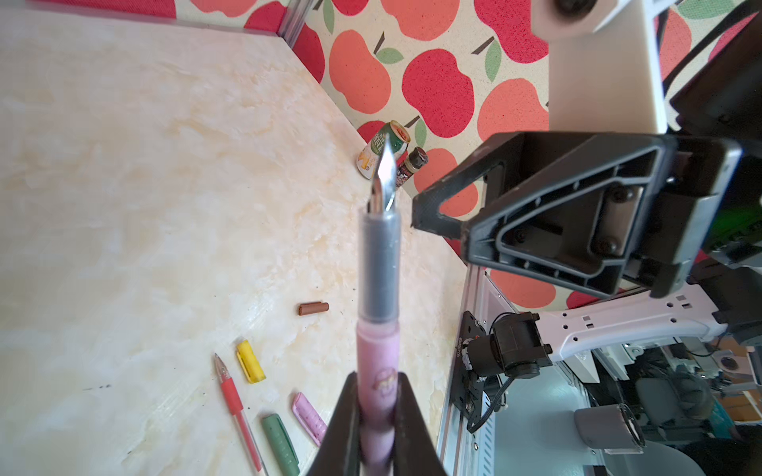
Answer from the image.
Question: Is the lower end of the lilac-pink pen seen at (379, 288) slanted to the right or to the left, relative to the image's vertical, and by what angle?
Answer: 1° to the left

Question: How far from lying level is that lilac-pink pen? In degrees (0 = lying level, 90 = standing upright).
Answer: 40°

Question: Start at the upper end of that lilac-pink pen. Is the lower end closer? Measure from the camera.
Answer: No

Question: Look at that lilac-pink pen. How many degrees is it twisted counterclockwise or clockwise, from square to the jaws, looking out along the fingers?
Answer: 1° clockwise

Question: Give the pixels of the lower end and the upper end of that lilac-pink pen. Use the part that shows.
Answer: (375, 475) and (382, 137)

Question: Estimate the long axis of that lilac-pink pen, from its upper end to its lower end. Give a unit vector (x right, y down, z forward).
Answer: [-0.02, 0.95, 0.30]

